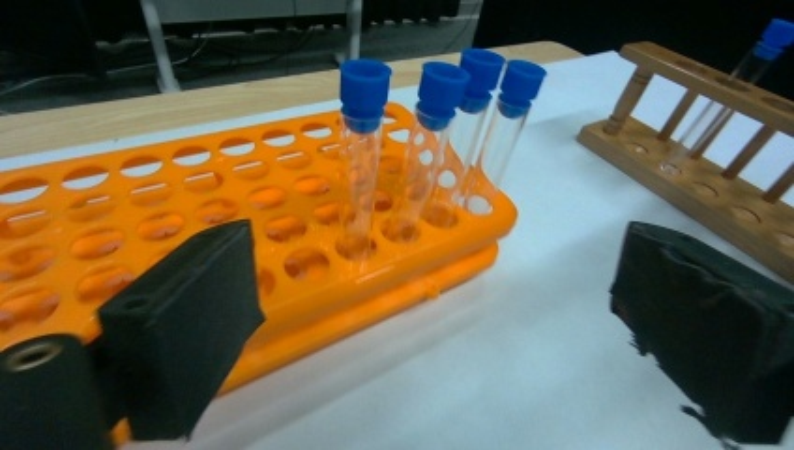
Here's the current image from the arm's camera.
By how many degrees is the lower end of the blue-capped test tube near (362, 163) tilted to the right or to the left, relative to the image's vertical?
3° to the left

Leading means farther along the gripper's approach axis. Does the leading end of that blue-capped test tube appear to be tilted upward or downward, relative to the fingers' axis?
Downward

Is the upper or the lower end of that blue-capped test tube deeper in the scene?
The lower end

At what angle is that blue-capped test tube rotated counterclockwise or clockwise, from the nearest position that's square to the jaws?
7° clockwise

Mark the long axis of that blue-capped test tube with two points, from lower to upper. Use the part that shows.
(357, 259) and (367, 60)

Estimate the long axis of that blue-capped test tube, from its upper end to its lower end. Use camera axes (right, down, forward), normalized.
(-0.10, 0.67, 0.73)

